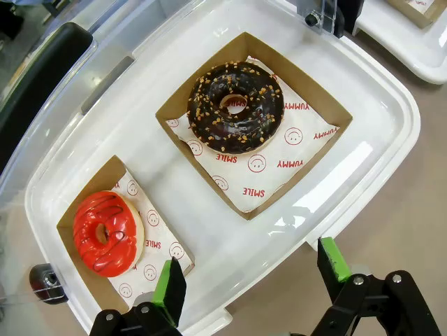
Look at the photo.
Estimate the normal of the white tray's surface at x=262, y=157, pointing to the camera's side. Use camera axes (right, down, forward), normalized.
[-0.26, -0.10, -0.96]
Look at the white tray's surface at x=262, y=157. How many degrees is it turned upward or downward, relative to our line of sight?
8° upward
